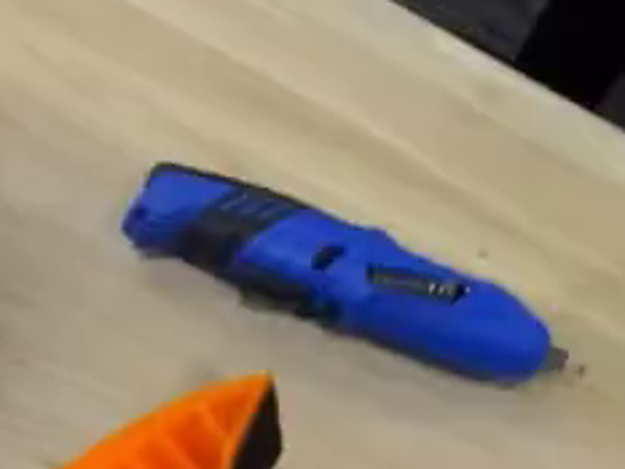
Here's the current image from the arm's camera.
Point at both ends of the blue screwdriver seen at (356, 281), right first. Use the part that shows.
(564, 363) and (133, 194)
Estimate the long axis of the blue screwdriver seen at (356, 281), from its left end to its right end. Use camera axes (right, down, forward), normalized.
(0.93, 0.36, -0.06)
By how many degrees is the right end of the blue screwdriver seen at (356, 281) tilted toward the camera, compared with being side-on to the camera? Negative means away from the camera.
0
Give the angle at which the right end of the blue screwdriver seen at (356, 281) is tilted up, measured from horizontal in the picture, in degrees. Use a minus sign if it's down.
-21
